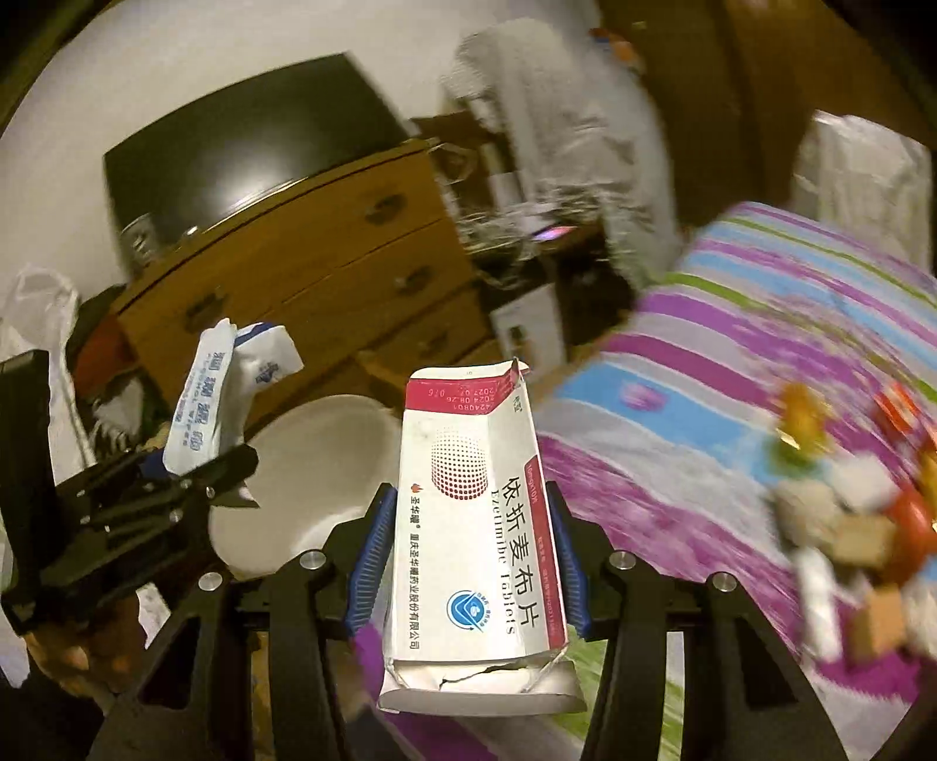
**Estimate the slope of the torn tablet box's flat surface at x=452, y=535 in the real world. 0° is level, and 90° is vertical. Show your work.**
Normal (right, down, forward): x=0.05, y=-0.73, z=-0.68
Up: x=-0.24, y=-0.77, z=-0.60
Result: 17 degrees

